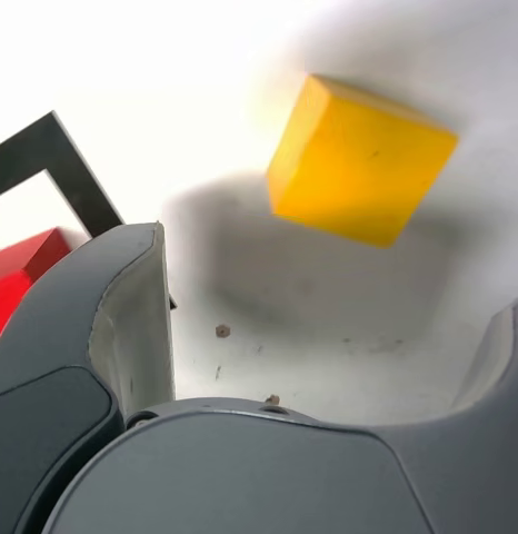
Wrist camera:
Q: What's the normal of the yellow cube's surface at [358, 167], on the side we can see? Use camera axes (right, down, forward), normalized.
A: x=0.05, y=0.51, z=-0.86
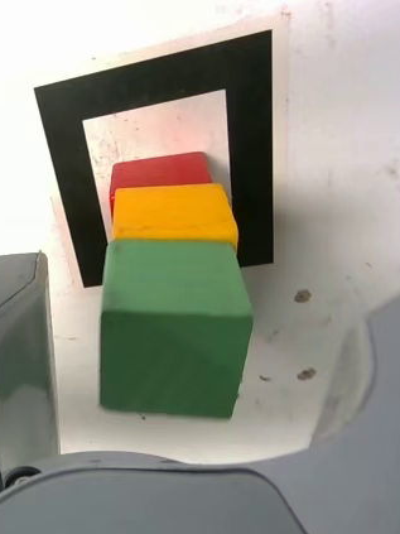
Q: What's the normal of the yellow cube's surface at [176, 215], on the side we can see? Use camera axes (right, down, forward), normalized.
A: x=0.06, y=-0.84, z=-0.54
